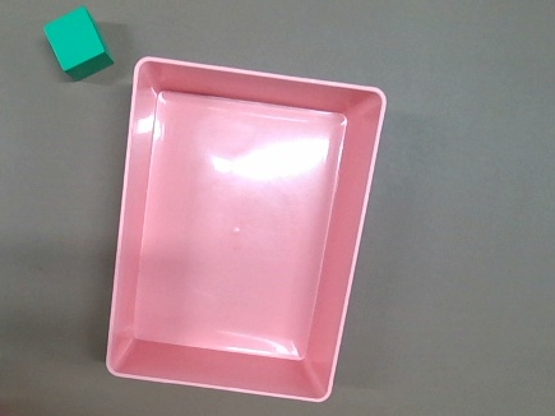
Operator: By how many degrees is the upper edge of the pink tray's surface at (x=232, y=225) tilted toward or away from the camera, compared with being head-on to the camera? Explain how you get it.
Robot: Normal (right, down, forward): x=0.12, y=0.05, z=-0.99
Result: 5 degrees toward
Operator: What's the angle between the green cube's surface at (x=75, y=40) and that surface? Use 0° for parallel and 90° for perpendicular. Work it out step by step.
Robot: Normal (right, down, forward): x=0.14, y=0.09, z=-0.99
Other normal: x=0.12, y=0.05, z=-0.99
Result: 2 degrees
